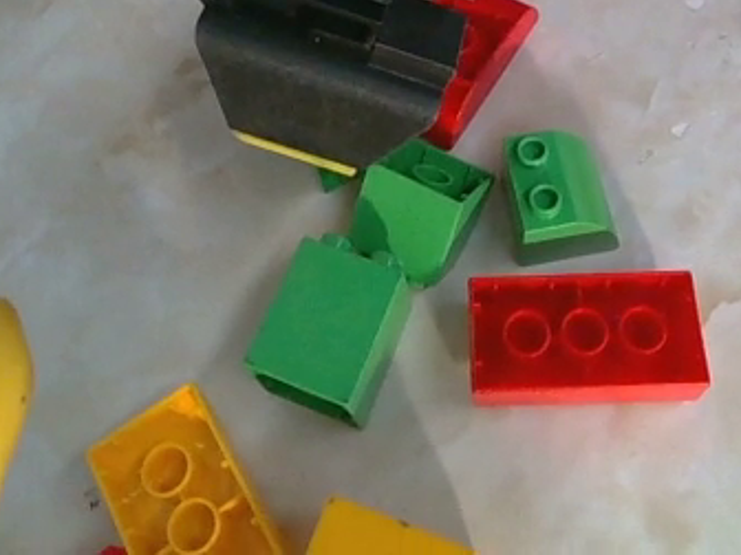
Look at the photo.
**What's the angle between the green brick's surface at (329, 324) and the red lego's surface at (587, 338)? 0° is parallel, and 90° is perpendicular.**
1°.

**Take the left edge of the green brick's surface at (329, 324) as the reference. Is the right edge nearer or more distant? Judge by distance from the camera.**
Nearer.

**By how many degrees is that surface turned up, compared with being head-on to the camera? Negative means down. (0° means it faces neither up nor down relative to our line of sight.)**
15

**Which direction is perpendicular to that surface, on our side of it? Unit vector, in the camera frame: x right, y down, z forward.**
(-0.14, -0.31, -0.94)

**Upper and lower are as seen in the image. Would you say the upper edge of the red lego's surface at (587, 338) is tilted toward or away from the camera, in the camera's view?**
Away from the camera.

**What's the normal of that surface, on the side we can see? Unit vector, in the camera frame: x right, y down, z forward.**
(-0.15, -0.32, -0.94)

